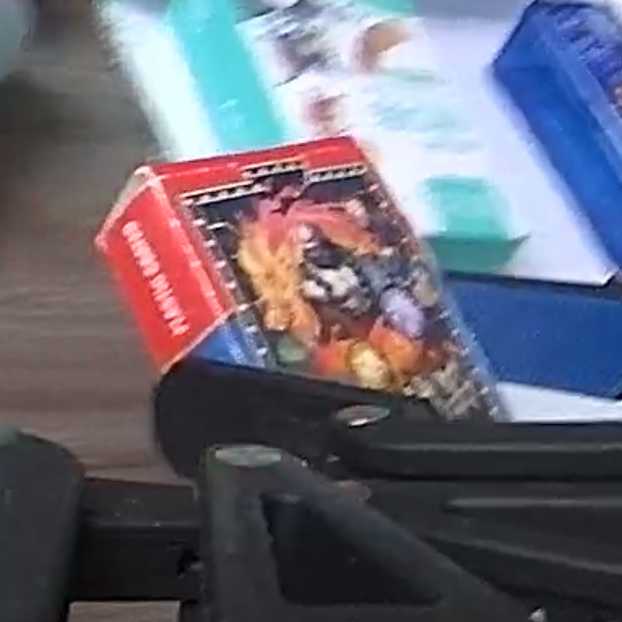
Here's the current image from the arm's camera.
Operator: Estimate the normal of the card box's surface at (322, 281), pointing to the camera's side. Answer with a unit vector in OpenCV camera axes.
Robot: x=0.58, y=-0.49, z=-0.65
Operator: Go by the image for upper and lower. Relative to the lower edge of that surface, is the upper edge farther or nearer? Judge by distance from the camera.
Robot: farther
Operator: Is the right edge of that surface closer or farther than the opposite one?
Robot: farther
